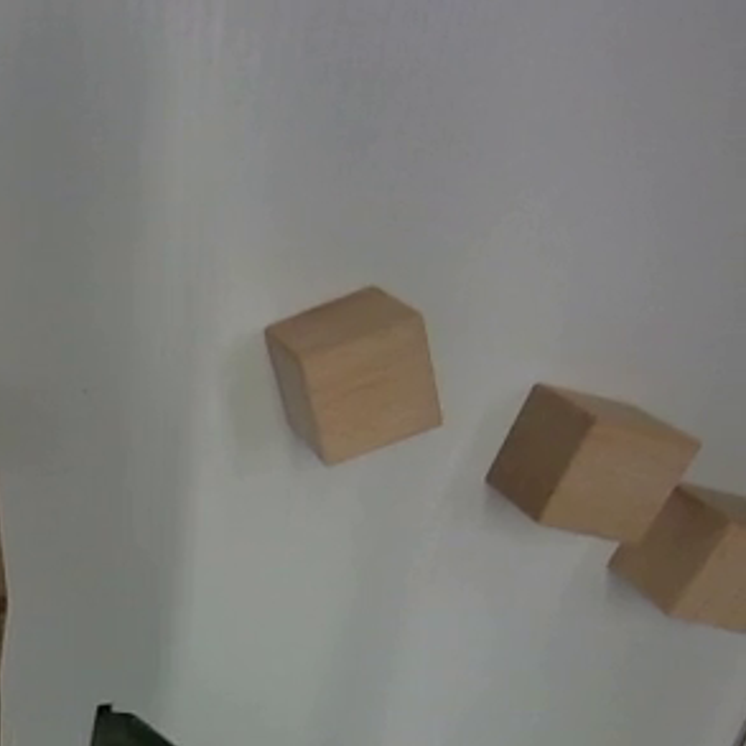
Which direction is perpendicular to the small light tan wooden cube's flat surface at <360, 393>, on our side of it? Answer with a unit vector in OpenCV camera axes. (0.33, 0.30, -0.90)
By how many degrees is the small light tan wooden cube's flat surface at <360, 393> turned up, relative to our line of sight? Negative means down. -19
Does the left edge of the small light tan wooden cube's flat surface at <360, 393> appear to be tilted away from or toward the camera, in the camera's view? Toward.
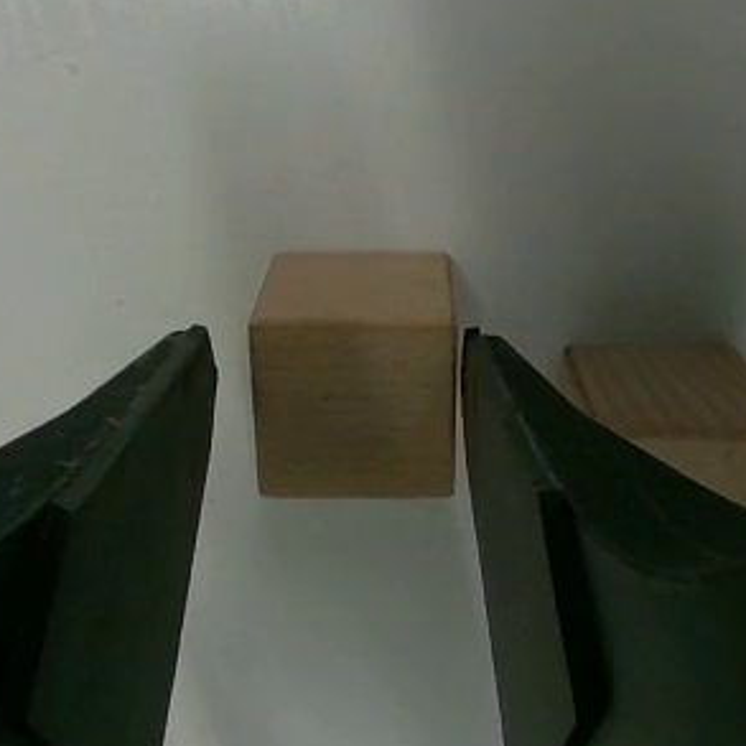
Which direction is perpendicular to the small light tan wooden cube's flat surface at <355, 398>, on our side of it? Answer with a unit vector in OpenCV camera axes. (-0.04, 0.45, -0.89)
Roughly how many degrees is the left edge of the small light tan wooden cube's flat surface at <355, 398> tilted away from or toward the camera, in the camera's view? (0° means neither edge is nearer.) 3° away.
